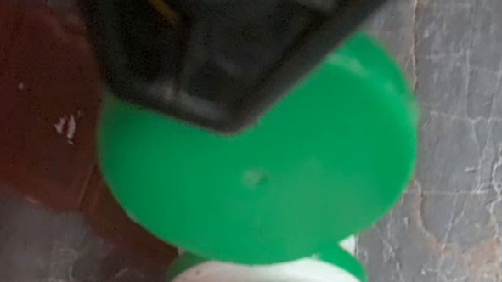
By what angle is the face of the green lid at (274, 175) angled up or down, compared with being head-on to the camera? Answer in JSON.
{"direction": "down", "degrees": 46}

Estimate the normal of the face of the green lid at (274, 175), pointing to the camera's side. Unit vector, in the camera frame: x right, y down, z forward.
(-0.01, 0.69, -0.73)

